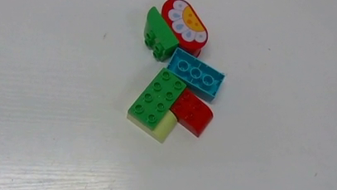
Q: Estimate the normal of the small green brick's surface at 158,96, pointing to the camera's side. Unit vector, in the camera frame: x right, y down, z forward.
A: [0.19, -0.31, -0.93]
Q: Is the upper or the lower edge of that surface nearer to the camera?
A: Lower.
